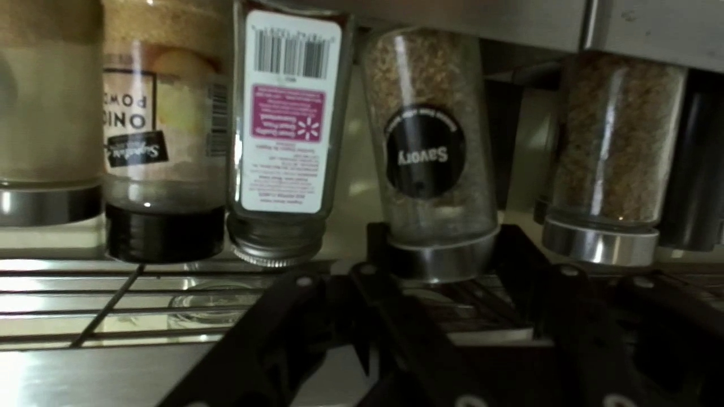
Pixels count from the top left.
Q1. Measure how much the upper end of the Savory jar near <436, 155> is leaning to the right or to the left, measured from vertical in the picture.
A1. 7 degrees left

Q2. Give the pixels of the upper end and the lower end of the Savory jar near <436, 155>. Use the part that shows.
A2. <420, 21> and <451, 281>

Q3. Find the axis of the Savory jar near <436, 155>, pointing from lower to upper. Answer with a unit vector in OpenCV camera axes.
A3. [-0.14, -0.98, -0.10]

